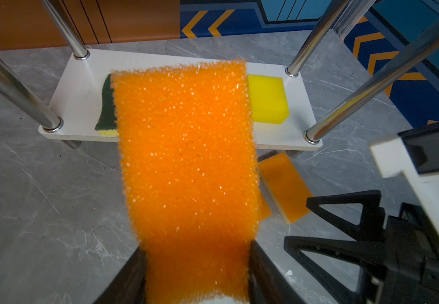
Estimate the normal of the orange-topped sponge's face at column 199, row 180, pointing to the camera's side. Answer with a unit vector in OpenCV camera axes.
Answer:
[0.23, -0.04, -0.97]
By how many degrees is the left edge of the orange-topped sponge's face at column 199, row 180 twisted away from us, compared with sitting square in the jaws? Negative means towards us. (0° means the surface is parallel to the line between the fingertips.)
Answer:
-6
